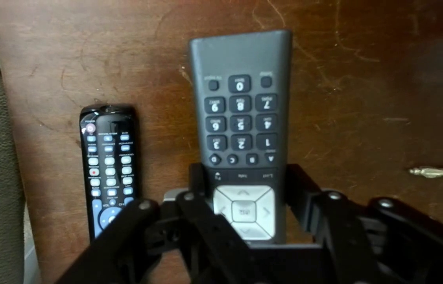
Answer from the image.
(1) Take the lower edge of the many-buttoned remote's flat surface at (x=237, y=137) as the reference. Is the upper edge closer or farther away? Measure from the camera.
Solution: closer
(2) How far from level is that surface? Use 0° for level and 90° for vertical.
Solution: 21 degrees
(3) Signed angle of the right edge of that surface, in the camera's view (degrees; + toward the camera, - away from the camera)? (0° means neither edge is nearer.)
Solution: 4
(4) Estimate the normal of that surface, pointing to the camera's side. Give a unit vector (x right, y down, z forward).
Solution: x=-0.12, y=0.29, z=-0.95
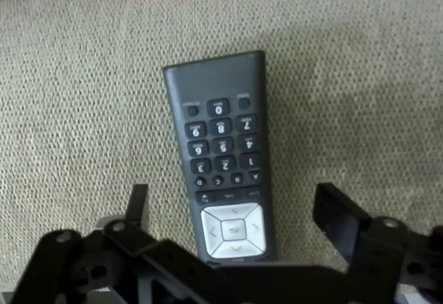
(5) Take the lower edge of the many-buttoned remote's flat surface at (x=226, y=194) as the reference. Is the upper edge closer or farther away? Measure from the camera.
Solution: closer
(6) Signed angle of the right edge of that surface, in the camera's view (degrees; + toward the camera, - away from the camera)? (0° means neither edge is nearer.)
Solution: -5
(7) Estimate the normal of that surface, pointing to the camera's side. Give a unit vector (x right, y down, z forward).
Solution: x=0.07, y=0.31, z=-0.95
